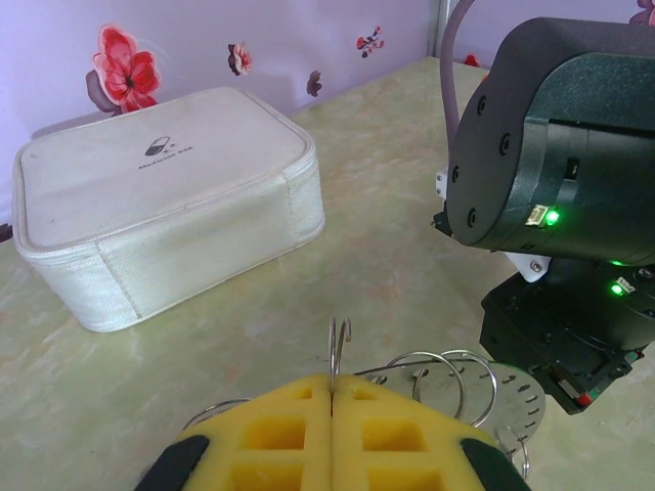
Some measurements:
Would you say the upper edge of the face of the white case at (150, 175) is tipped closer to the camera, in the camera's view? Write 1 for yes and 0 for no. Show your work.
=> Normal (right, down, forward): (-0.07, -0.73, -0.68)
Result: 0
